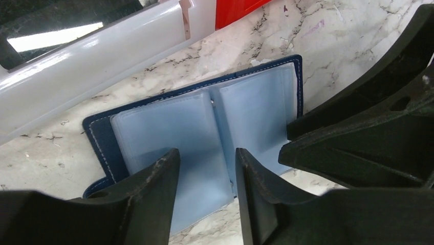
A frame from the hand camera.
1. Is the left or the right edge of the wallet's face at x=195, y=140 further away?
right
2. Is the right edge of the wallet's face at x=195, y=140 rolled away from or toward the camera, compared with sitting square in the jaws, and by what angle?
away by 22°
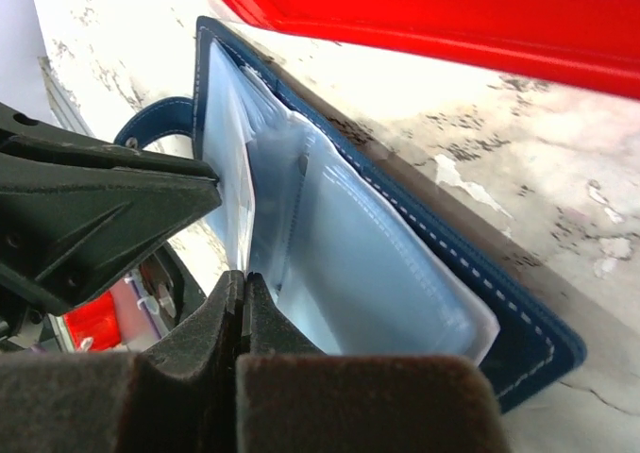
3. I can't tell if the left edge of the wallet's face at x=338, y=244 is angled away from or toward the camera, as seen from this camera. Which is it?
away
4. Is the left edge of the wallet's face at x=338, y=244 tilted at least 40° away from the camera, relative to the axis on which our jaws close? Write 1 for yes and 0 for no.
1
